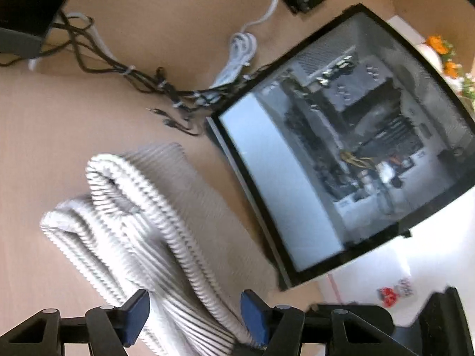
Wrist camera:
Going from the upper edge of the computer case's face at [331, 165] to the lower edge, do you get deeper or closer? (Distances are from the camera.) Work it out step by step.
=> Normal (right, down, forward): x=-0.51, y=-0.19, z=-0.84
Result: Closer.
